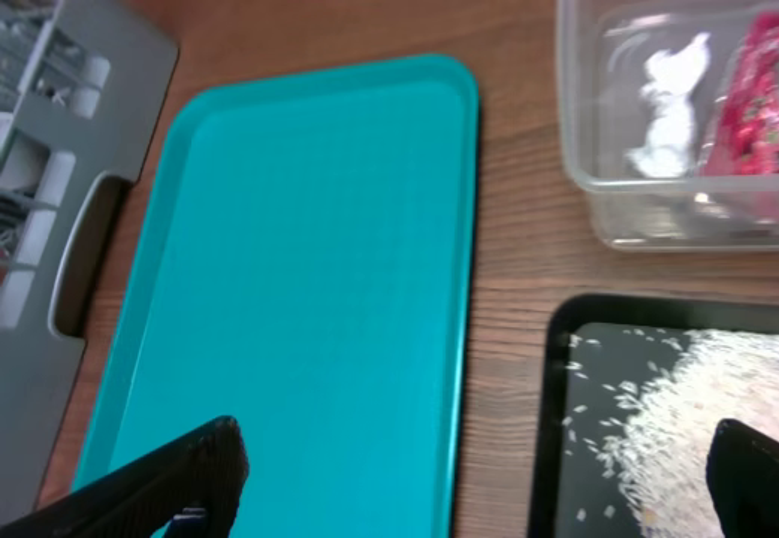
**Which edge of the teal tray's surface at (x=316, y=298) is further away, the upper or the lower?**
Upper

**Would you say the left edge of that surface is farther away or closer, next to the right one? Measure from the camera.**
Farther away

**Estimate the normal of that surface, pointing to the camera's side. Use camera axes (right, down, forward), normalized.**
[-0.43, -0.28, -0.86]

